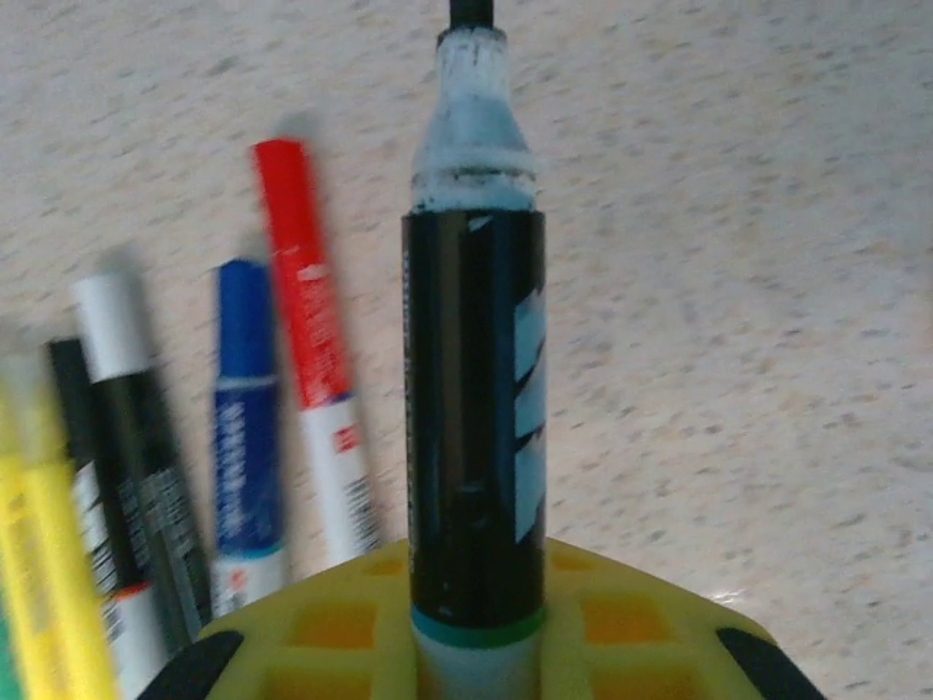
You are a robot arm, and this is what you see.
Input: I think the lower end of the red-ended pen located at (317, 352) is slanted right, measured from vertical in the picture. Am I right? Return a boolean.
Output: True
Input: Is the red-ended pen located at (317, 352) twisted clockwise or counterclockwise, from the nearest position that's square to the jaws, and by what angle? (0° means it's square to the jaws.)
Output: 11° counterclockwise
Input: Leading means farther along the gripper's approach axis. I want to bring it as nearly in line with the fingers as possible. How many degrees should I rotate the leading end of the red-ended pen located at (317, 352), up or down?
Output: Turn it 65° down
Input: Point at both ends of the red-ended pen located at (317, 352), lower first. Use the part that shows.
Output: (358, 558) and (276, 139)
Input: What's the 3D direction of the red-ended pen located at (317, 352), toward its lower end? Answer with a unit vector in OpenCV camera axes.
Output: x=0.19, y=0.98, z=0.01
